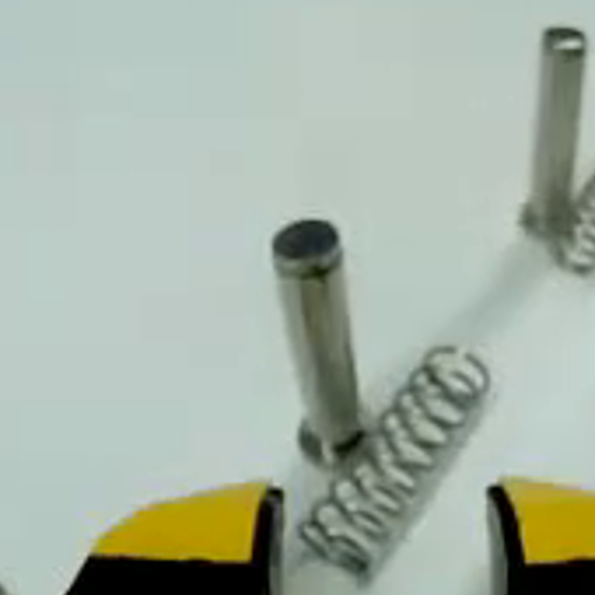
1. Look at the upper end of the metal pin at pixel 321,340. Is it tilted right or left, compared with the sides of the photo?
Left
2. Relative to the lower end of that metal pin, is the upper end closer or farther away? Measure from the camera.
Closer
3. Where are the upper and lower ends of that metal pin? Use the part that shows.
301,221 and 342,458
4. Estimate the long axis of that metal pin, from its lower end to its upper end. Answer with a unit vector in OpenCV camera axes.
(-0.13, -0.70, -0.70)
